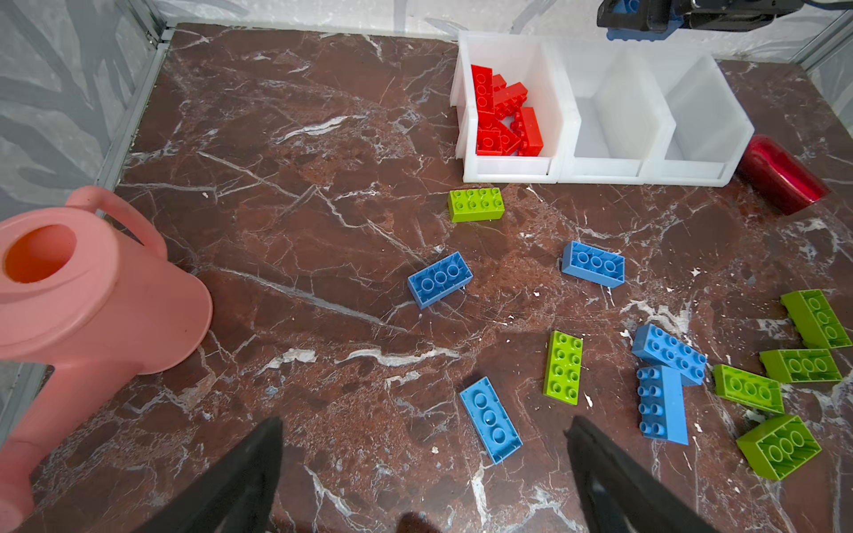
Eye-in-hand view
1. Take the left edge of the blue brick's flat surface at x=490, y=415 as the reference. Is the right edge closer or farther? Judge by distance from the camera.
Farther
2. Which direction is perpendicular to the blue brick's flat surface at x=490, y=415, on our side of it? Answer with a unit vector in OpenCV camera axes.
x=0.15, y=-0.39, z=-0.91
